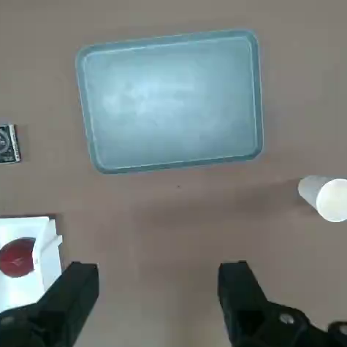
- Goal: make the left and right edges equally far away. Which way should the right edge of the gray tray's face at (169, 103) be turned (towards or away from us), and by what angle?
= Turn it away from us by 1°
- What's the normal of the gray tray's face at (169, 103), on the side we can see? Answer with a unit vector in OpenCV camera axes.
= [-0.01, 0.18, -0.98]
